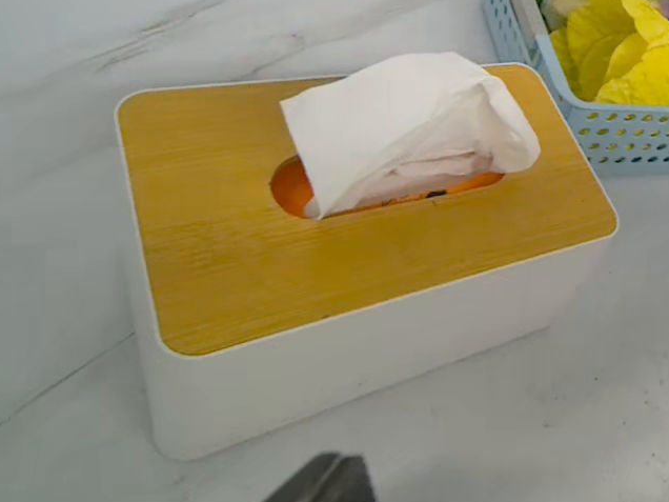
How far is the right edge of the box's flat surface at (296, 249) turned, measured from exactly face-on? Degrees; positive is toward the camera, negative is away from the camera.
-8
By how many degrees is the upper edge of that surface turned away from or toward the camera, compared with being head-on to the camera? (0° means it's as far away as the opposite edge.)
Away by 32 degrees.
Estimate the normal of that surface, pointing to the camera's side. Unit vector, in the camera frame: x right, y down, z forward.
x=0.15, y=-0.52, z=-0.84
